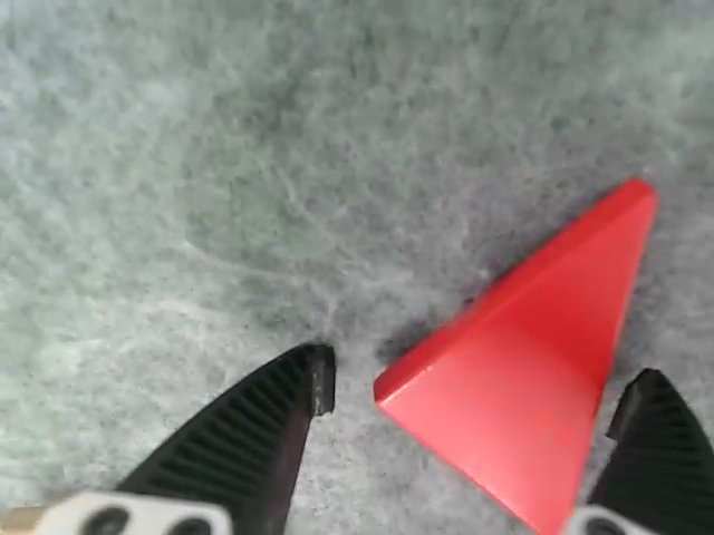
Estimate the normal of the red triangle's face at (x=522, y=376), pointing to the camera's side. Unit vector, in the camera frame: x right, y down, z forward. [-0.06, 0.41, -0.91]
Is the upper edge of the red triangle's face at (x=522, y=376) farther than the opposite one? no
